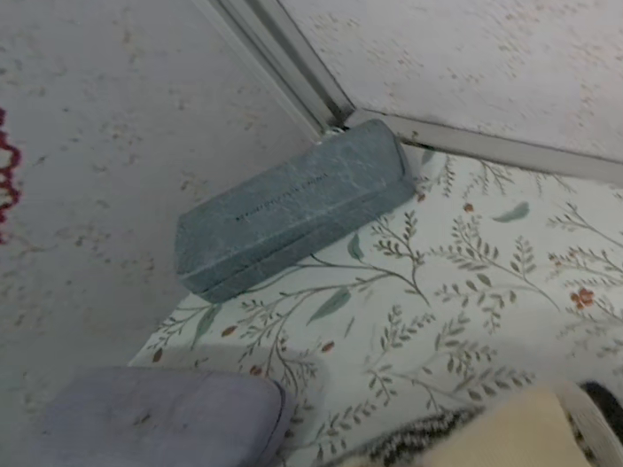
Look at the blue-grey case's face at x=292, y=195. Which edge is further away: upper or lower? upper
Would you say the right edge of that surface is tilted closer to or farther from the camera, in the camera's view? closer
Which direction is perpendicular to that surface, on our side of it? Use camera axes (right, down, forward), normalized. [-0.52, -0.48, -0.71]
